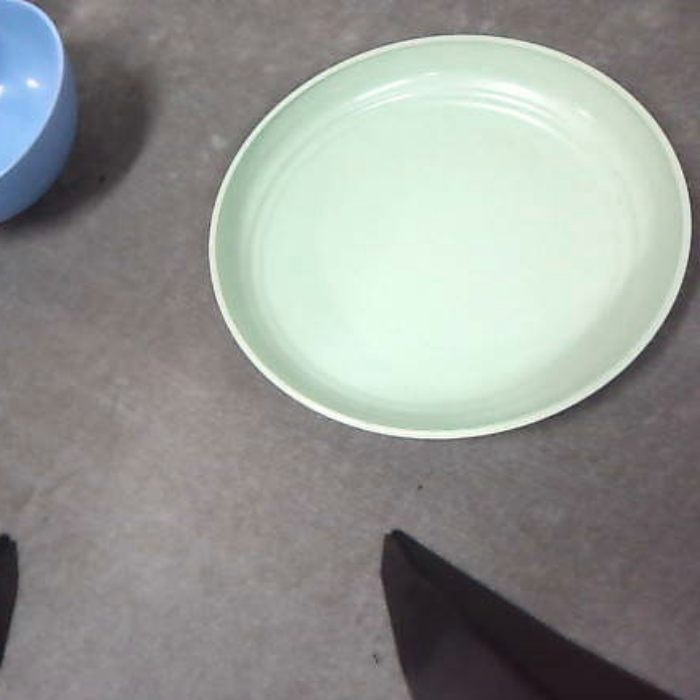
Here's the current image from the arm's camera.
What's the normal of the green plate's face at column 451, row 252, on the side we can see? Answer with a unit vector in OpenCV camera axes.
[-0.08, -0.36, -0.93]
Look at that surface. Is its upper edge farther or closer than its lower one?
farther
